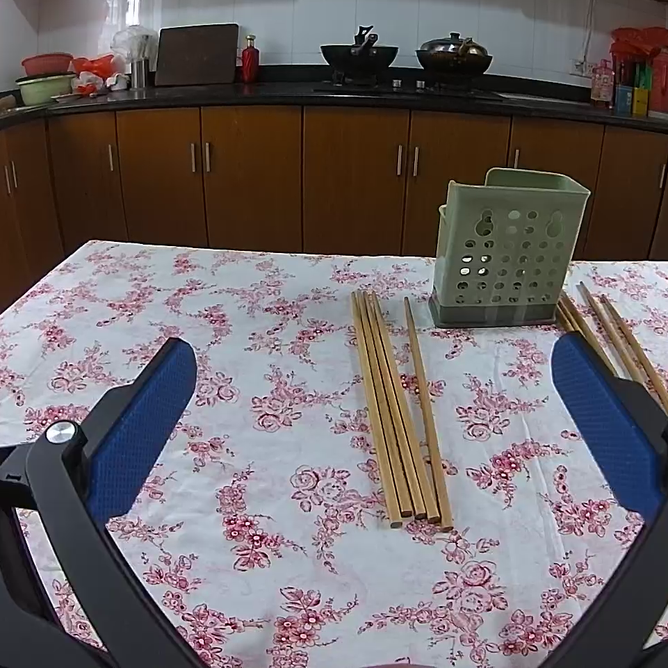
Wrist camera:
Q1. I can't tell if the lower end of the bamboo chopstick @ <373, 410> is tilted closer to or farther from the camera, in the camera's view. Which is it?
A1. closer

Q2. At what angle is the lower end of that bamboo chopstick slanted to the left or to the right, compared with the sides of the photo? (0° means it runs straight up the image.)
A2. right by 10°

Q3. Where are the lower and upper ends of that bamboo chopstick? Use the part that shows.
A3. <396, 526> and <353, 292>

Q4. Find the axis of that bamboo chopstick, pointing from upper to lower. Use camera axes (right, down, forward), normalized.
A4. (0.04, 0.58, -0.82)

